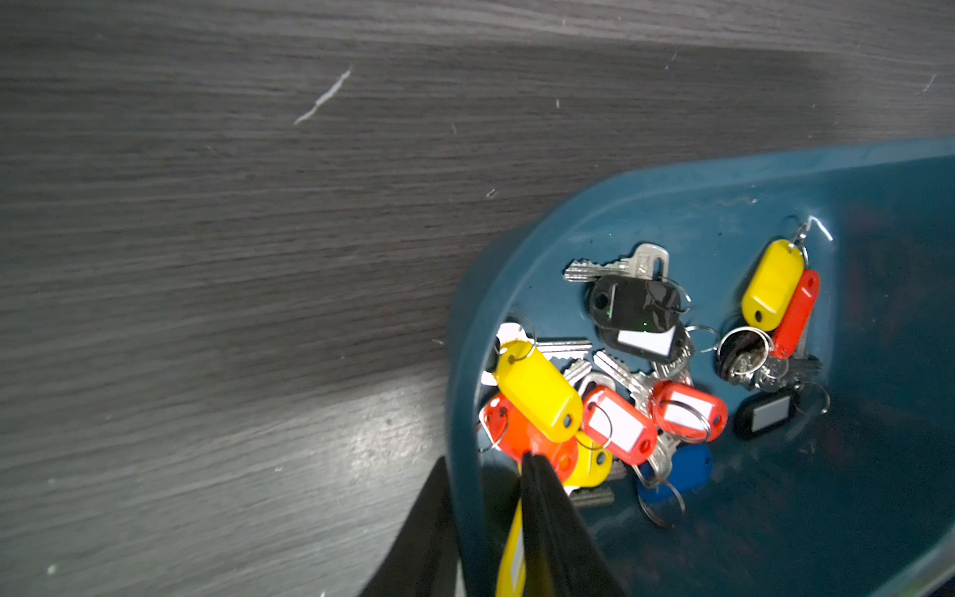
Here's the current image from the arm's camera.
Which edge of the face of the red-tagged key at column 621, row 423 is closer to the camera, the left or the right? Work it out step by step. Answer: Normal (right, down, forward): (0.31, 0.14, -0.94)
Result: The left edge.
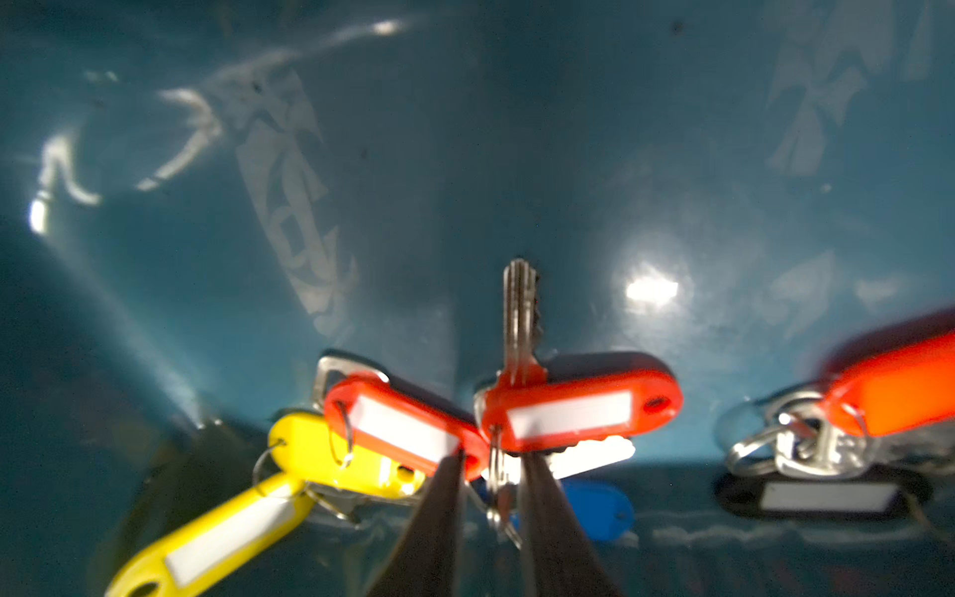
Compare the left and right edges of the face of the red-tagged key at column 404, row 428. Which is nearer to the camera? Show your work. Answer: Normal (right, down, forward): (-0.07, 0.42, -0.90)
Result: The right edge.
